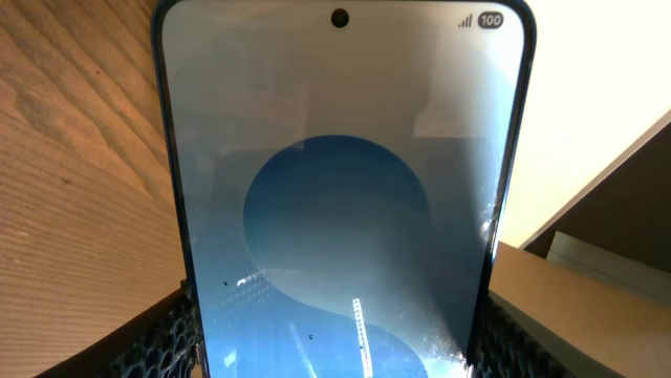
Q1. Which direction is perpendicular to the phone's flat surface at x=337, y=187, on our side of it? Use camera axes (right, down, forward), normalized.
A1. [-0.02, 0.31, -0.95]

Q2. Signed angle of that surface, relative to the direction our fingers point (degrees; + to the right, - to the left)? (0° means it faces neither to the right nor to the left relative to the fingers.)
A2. -1

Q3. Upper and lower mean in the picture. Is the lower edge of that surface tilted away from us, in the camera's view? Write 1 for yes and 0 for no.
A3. 1

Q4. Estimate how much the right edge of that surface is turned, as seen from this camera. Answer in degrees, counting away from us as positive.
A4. -1

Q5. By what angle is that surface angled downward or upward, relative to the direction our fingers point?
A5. 8 degrees upward

